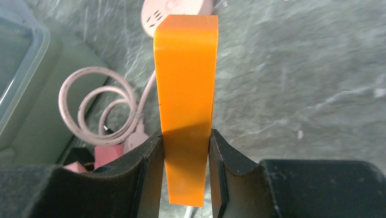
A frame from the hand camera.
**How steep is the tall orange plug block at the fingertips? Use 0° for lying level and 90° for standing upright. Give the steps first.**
Ends: upper [184, 14]; lower [186, 207]
Axis, lower to upper (right, down, forward): [0.02, -0.80, -0.60]
Up: [-0.46, -0.17, -0.87]
Result: 40 degrees.

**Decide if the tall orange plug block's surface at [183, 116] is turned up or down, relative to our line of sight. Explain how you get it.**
Normal (right, down, forward): [-0.09, 0.60, -0.80]
Result: Down.

